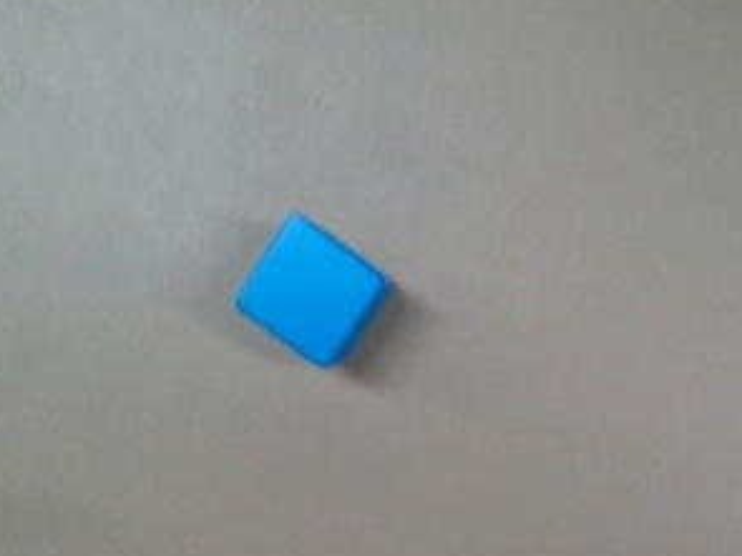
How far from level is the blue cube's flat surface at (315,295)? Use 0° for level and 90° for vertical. 2°
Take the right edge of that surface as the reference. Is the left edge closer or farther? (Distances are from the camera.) farther
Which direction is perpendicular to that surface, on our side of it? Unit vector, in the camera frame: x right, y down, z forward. x=-0.09, y=-0.03, z=-1.00
